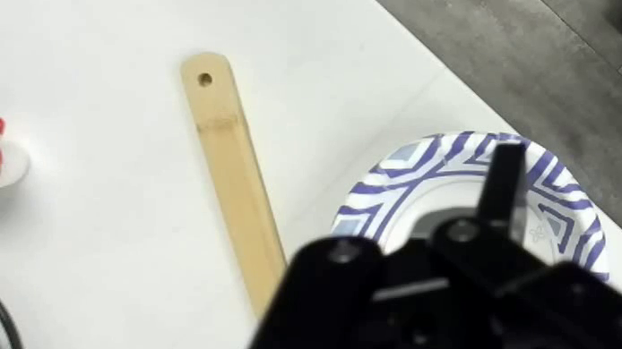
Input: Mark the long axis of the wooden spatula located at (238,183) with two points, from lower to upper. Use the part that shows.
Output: (275,313) and (200,52)
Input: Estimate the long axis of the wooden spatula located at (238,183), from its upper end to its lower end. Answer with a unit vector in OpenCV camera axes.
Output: x=0.27, y=0.96, z=-0.05
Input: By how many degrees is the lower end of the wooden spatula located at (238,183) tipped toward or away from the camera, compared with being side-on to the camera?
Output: Toward the camera by 4 deg.
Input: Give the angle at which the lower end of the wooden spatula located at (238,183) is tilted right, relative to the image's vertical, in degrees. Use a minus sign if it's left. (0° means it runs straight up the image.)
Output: 16
